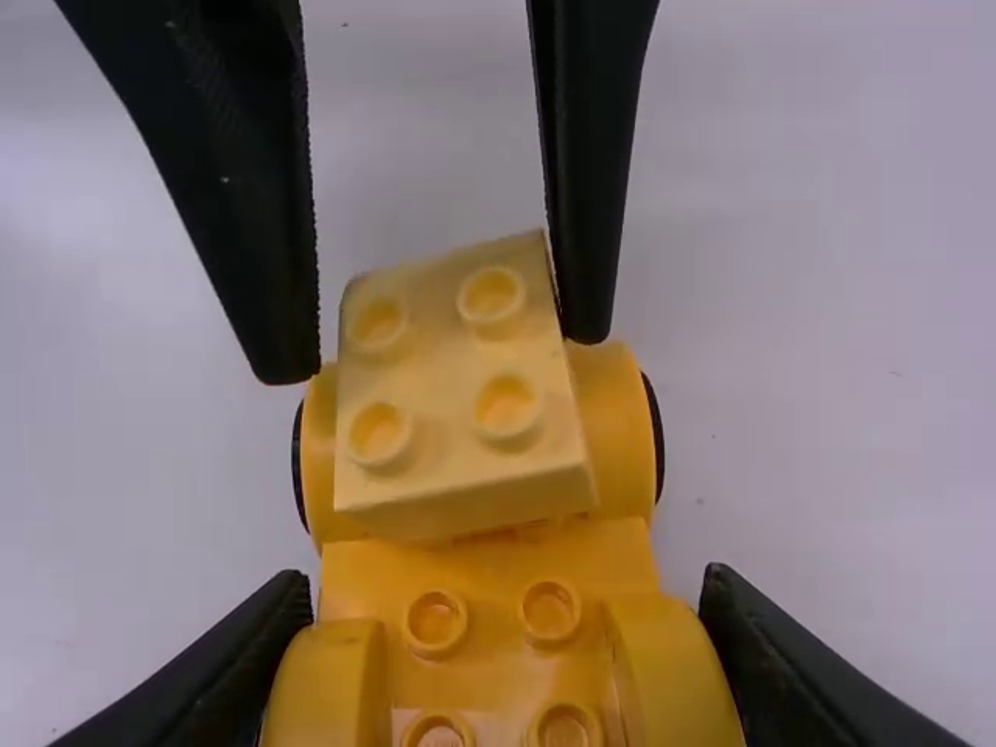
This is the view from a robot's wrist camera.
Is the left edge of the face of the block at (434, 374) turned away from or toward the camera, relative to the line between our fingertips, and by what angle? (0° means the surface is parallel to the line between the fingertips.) Away from the camera by 9 degrees.
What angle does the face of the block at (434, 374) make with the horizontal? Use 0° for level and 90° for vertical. 14 degrees.
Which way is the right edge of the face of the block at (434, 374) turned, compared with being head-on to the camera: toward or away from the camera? Toward the camera.
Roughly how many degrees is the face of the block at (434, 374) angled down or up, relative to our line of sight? Up by 25 degrees.
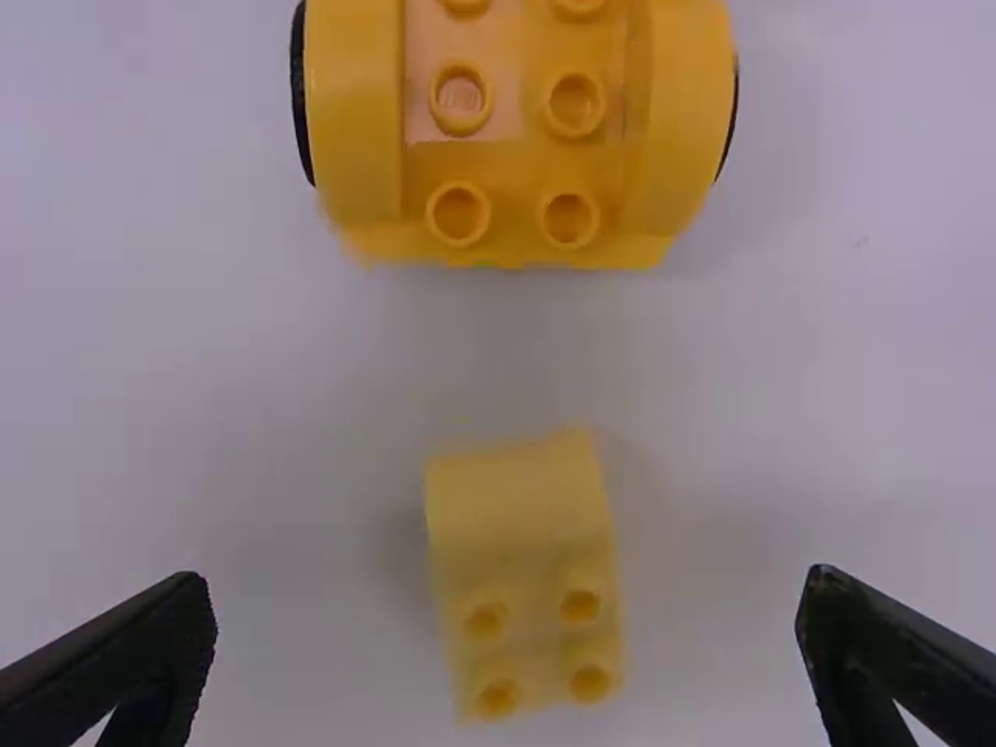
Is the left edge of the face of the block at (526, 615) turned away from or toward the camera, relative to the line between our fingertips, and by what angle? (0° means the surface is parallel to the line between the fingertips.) Toward the camera by 9 degrees.
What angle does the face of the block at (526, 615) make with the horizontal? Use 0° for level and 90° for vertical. 4 degrees.
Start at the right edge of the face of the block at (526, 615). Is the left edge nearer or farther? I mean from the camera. Nearer.
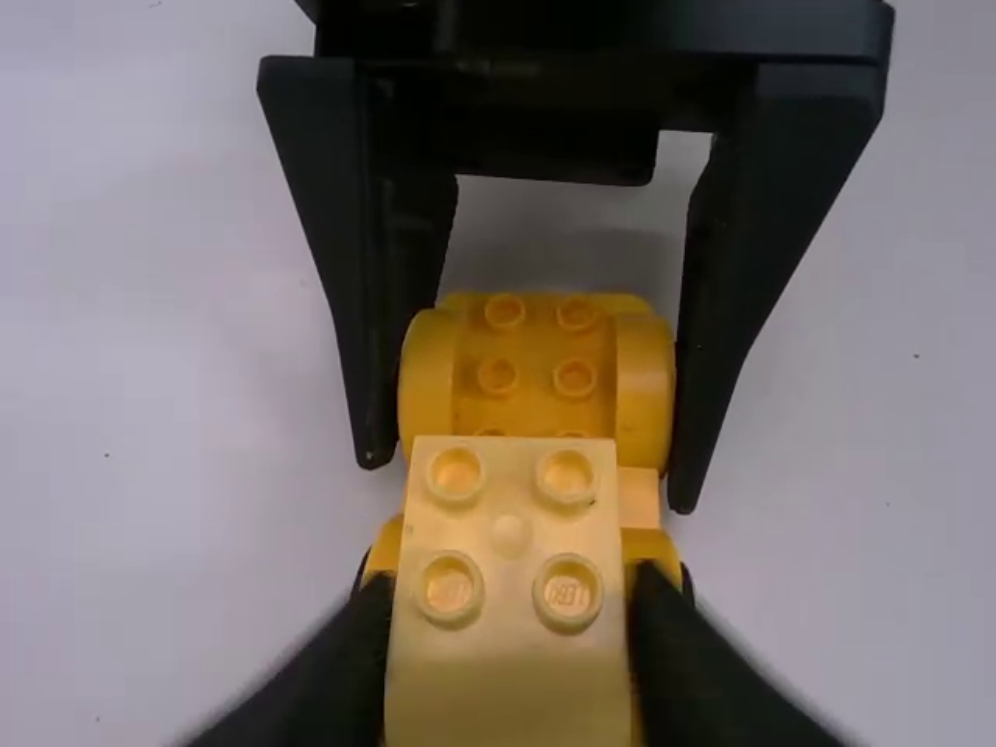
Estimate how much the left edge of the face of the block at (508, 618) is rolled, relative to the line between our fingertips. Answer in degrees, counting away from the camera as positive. 2
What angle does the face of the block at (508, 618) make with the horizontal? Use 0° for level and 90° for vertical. 5 degrees.
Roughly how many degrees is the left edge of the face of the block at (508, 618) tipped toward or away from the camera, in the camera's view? Away from the camera by 3 degrees.
